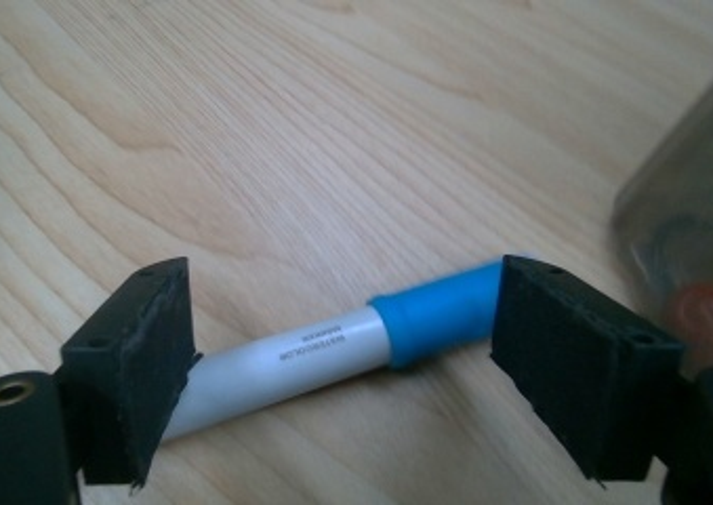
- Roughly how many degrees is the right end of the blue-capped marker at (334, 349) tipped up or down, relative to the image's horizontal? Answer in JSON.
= {"direction": "up", "degrees": 19}
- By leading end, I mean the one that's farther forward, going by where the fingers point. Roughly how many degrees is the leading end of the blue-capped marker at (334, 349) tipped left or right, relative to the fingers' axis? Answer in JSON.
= {"direction": "right", "degrees": 74}
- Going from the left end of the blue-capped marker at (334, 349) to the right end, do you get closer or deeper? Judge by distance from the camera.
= Deeper.
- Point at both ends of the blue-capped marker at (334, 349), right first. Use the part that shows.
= (512, 289) and (157, 408)
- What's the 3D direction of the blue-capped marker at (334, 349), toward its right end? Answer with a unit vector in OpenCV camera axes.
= x=0.92, y=-0.27, z=0.30
